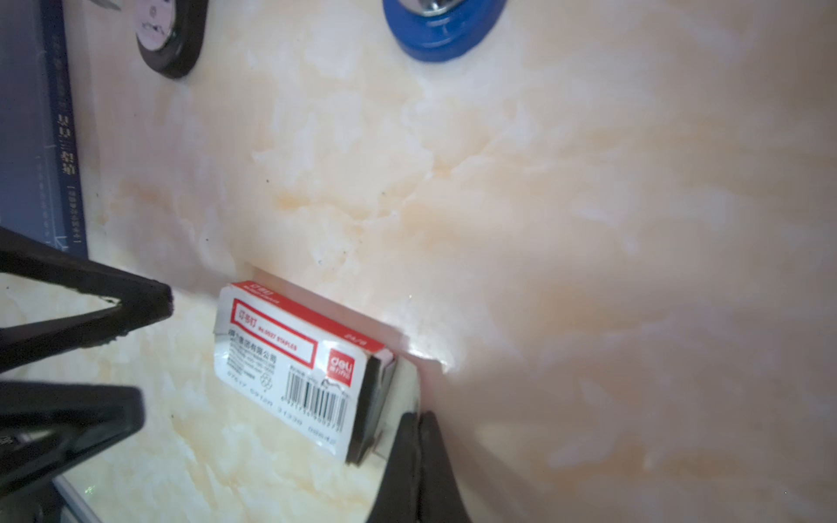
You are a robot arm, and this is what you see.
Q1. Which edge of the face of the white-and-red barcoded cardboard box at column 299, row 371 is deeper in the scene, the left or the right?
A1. the left edge

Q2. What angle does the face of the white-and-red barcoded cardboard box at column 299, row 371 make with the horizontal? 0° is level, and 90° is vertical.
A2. 2°

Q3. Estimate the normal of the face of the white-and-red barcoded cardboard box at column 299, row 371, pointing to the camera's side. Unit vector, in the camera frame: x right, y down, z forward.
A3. x=-0.35, y=0.03, z=-0.93

